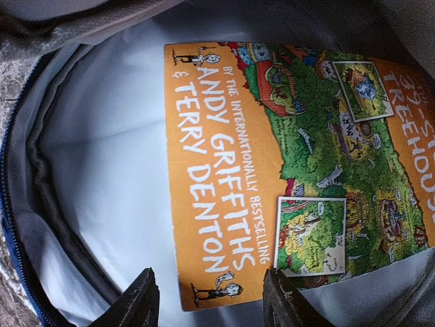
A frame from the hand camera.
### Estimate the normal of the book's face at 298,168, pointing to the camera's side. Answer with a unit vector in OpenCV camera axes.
x=0.06, y=-0.18, z=-0.98

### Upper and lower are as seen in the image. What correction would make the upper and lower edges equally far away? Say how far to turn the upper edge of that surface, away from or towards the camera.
Turn it 10° towards the camera.

